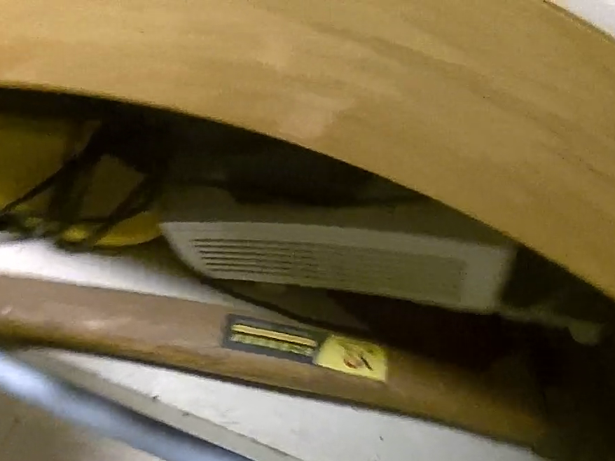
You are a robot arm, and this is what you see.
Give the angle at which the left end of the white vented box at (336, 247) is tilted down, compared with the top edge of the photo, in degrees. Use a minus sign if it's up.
-5
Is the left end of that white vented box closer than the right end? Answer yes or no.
No.
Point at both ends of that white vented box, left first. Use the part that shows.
(159, 241) and (511, 270)
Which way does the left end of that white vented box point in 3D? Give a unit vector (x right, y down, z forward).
[-0.93, -0.06, 0.37]
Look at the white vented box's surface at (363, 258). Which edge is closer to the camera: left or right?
Right.
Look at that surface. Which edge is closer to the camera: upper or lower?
Upper.
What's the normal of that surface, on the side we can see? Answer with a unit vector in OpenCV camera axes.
[-0.33, 0.61, -0.72]
